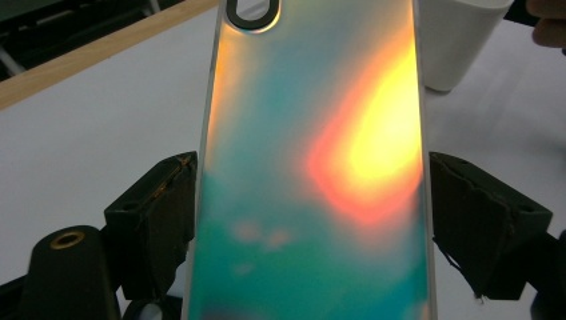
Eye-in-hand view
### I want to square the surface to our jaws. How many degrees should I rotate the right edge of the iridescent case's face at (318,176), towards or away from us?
turn it 5 degrees away from us

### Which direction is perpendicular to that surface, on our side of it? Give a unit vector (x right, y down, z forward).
(-0.08, -0.15, -0.98)

